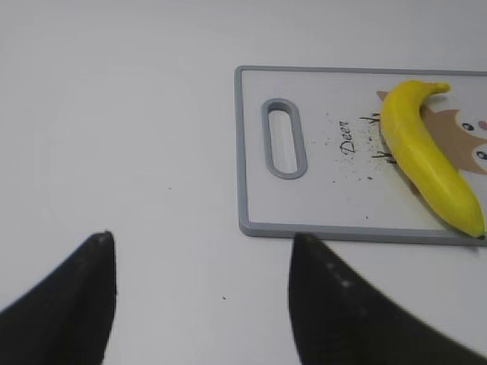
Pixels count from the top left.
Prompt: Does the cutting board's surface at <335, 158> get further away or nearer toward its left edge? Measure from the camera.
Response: nearer

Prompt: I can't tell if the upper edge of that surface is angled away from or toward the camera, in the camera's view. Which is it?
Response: away

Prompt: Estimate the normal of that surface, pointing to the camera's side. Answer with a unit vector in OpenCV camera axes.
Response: x=0.08, y=-0.61, z=-0.79

